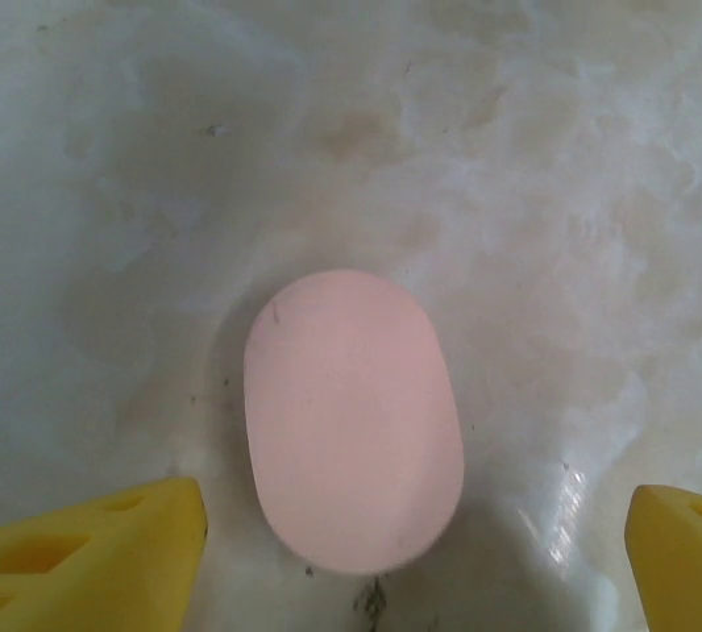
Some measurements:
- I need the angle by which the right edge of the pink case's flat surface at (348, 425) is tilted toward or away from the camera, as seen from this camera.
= away from the camera by 3 degrees
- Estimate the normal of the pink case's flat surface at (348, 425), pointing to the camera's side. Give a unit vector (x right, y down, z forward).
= (0.06, -0.33, -0.94)
